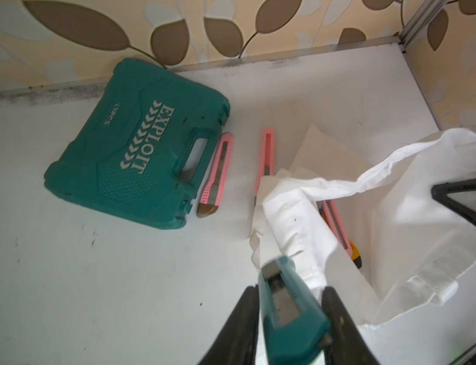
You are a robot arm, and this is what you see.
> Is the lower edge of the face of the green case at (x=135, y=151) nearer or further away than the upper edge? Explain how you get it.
Normal (right, down, forward): [-0.03, -0.24, -0.97]
Result: nearer
